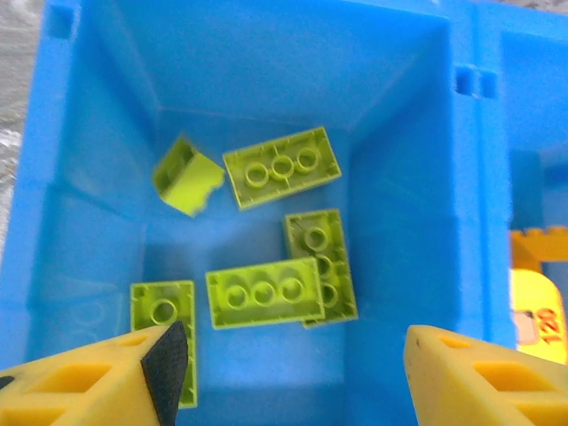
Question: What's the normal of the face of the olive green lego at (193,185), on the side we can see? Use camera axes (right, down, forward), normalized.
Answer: x=0.55, y=0.30, z=-0.78

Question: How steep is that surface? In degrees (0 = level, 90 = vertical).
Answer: 38°.

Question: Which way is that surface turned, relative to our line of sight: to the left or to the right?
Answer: To the right.

